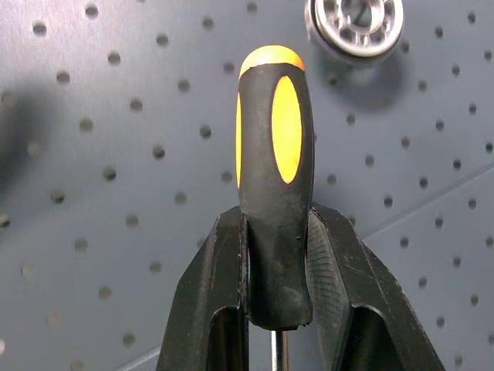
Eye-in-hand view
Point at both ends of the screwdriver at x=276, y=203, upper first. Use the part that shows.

x=269, y=45 and x=281, y=370

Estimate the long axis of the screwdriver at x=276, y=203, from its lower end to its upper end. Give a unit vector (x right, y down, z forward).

[-0.03, -1.00, 0.06]

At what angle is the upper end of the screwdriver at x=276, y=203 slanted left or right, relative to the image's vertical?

2° left

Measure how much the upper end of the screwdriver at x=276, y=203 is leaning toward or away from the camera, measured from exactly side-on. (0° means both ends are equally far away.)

0°

